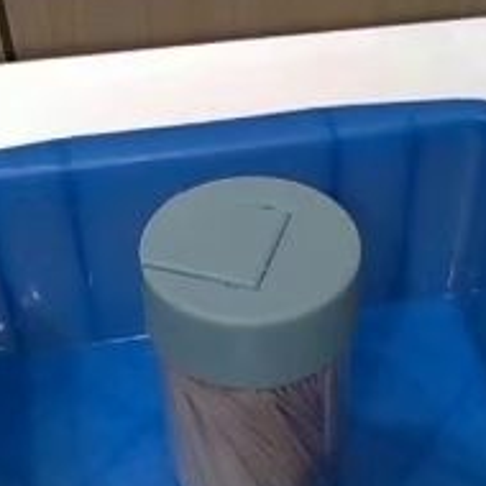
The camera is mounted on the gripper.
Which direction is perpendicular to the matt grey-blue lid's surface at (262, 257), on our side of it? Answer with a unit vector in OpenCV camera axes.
(0.00, -0.74, -0.67)
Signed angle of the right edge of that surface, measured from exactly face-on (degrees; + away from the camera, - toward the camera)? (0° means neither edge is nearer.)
2
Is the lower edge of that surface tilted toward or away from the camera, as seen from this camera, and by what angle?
47 deg toward
